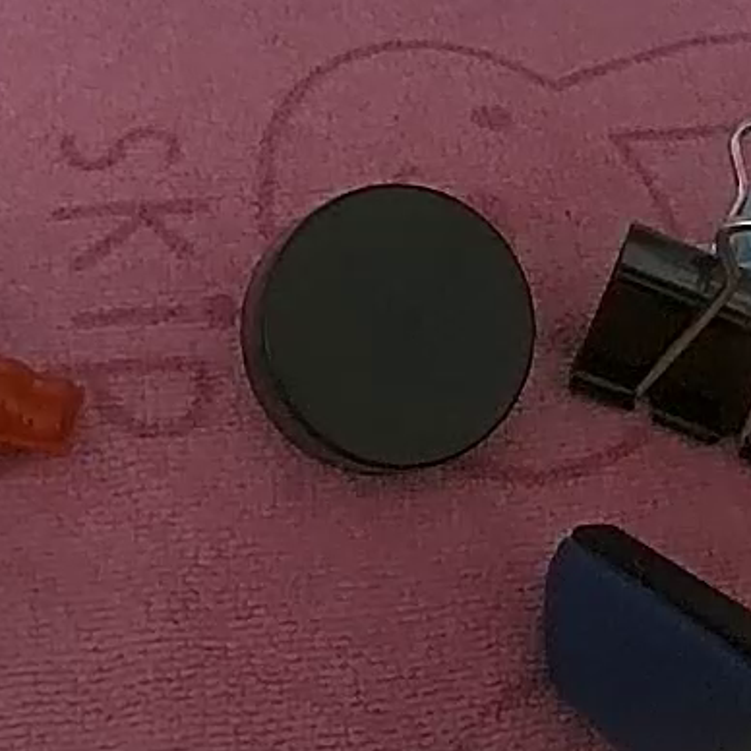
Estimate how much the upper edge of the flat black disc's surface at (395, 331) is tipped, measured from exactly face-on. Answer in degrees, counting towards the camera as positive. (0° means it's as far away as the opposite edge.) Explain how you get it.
Normal (right, down, forward): [0.23, -0.10, -0.97]
Result: -8
